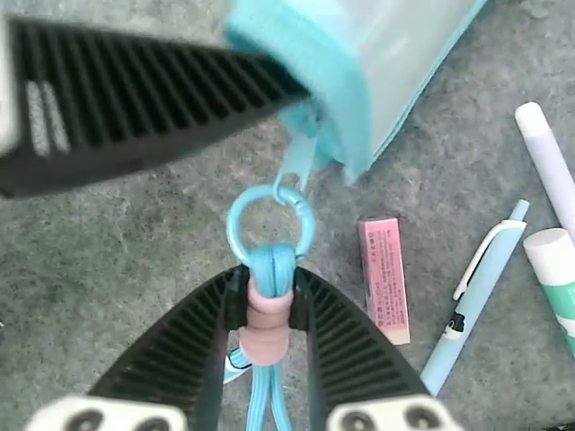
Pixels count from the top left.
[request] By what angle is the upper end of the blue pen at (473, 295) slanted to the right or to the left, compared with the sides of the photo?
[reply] right by 26 degrees
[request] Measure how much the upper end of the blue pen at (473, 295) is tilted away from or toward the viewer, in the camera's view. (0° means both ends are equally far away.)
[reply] away by 1 degree
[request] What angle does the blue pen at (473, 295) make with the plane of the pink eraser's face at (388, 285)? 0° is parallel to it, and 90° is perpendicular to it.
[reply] 1 degree
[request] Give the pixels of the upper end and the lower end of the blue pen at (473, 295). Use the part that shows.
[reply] (521, 198) and (426, 391)
